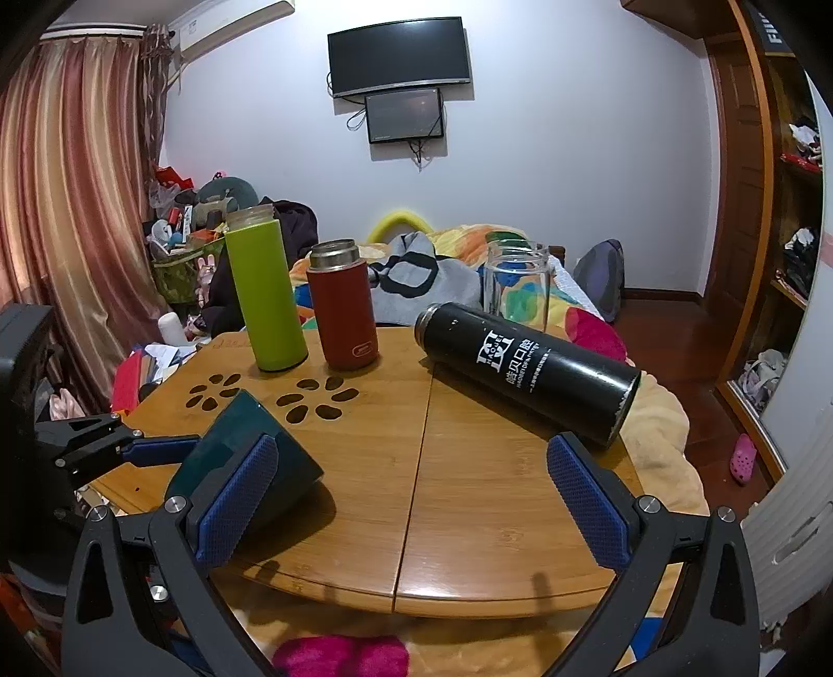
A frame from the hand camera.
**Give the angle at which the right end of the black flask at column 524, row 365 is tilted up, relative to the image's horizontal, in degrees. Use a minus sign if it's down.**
-26

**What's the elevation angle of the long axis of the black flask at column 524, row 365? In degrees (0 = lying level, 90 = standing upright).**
2°

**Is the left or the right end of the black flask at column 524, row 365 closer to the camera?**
right

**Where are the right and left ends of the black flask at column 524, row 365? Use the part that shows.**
column 626, row 416 and column 418, row 315

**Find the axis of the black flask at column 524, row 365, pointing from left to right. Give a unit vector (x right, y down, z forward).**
[0.64, 0.34, -0.69]

